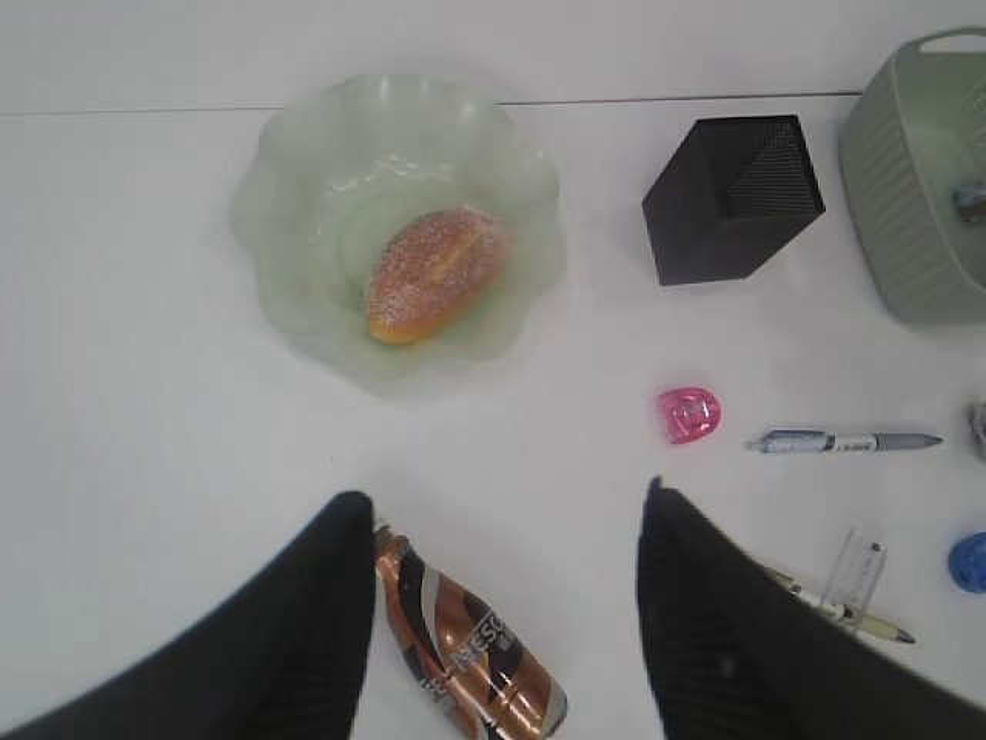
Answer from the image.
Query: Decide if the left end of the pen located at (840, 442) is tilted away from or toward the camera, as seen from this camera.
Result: Toward.
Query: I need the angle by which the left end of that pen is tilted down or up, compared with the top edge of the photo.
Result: 0 deg.
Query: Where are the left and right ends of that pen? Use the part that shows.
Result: (747, 442) and (942, 442)
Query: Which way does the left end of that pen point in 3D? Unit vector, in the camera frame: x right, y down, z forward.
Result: (-0.99, -0.01, -0.15)
